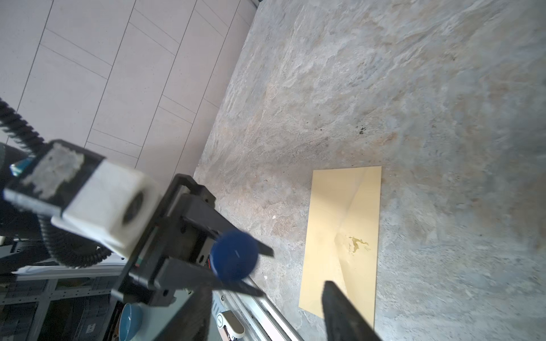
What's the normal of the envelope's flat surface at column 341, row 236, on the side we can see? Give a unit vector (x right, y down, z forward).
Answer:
(-0.64, -0.28, -0.72)
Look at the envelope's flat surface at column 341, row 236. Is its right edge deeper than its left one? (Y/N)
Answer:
N
